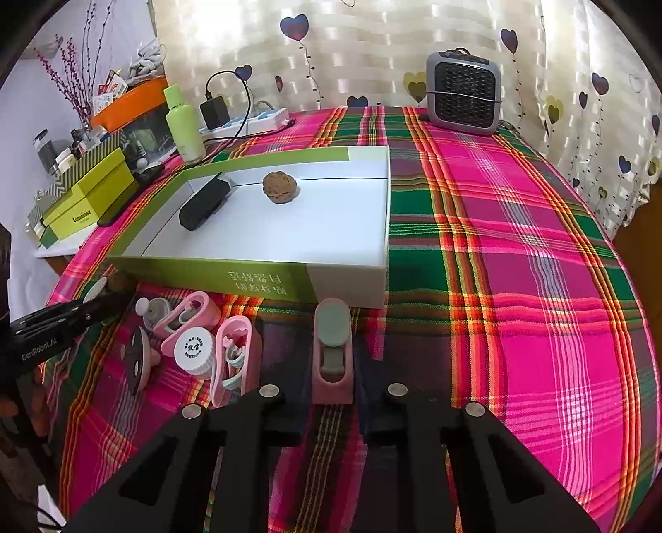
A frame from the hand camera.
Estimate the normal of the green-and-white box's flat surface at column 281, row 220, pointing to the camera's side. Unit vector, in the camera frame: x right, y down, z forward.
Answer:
[-0.13, -0.65, -0.75]
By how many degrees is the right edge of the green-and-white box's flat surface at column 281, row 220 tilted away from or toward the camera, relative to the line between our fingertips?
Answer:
8° toward.
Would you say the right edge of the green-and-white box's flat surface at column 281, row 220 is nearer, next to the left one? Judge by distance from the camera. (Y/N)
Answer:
Y
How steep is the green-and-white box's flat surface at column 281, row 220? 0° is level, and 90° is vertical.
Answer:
1°.
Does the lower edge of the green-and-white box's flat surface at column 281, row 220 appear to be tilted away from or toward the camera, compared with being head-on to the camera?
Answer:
Toward.
